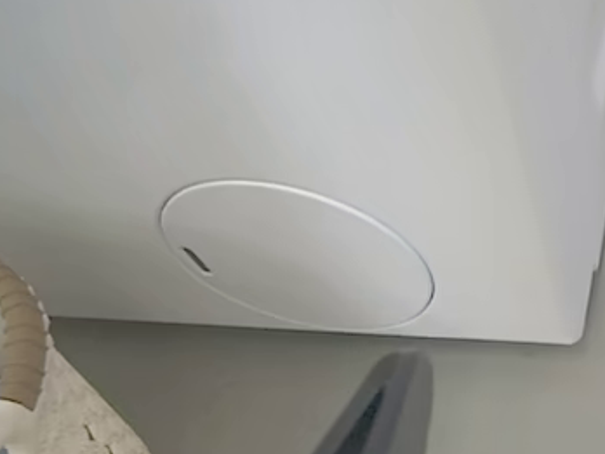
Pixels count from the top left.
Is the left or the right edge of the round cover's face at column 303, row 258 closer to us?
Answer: right
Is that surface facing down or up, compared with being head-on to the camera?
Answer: down
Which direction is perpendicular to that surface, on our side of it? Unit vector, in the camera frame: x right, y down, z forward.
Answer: (-0.30, 0.82, -0.50)
